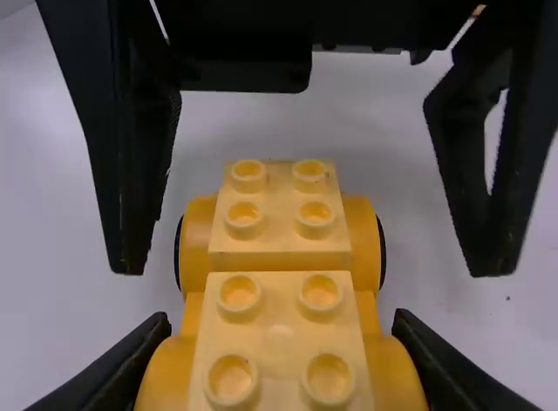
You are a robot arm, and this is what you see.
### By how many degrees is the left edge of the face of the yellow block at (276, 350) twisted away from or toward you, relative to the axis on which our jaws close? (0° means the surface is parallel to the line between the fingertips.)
0 degrees

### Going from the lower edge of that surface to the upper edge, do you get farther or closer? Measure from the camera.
Farther

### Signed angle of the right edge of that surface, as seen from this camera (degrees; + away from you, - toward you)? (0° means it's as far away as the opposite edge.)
-1

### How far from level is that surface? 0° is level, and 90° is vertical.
1 degree

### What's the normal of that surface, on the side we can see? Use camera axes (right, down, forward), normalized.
x=-0.01, y=-0.70, z=-0.71

